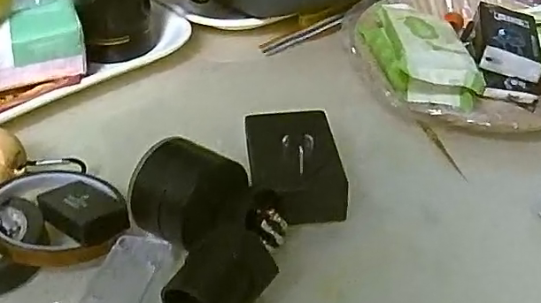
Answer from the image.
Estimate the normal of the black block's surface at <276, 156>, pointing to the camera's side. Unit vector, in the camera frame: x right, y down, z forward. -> x=-0.03, y=-0.81, z=-0.58
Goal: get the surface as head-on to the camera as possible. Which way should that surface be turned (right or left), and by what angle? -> Turn it 2° right
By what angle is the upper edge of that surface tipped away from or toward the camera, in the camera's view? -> 54° away from the camera
